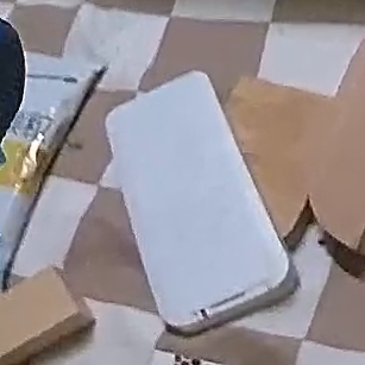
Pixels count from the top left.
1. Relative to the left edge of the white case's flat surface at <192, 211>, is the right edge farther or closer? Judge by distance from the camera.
closer
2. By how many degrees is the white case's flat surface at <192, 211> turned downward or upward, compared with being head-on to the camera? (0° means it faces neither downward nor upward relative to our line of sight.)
28 degrees up
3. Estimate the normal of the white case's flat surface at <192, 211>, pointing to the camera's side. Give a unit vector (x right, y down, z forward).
(-0.42, -0.46, -0.79)
